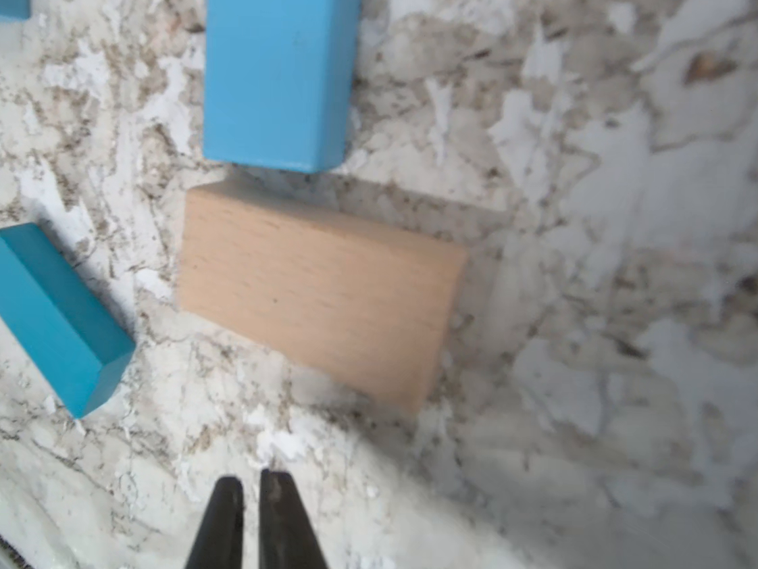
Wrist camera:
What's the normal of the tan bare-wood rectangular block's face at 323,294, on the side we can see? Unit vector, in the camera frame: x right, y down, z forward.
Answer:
x=-0.28, y=0.29, z=-0.92
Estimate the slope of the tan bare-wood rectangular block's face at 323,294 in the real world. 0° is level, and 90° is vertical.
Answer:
1 degree
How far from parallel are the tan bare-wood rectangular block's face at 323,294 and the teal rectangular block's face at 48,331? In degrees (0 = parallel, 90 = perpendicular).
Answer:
1 degree
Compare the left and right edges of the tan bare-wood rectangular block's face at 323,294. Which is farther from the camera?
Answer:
left
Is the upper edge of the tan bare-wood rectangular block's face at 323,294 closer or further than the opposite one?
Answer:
closer
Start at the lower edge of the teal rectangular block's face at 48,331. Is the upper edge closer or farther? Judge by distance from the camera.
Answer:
closer
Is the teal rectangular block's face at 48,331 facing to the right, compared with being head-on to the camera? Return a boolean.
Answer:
false
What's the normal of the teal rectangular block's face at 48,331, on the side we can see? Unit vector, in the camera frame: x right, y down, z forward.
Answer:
x=-0.27, y=0.27, z=-0.92
